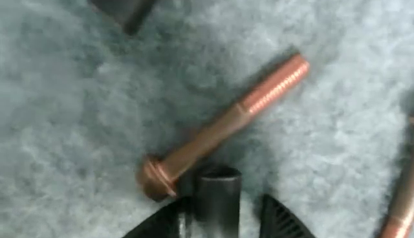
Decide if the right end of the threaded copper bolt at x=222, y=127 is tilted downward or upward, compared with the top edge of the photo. upward
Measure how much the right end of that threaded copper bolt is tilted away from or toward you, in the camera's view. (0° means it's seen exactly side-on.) away from me by 5 degrees
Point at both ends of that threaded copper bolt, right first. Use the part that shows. x=306, y=60 and x=143, y=191
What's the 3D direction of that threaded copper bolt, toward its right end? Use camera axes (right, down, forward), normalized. [0.78, -0.63, 0.06]
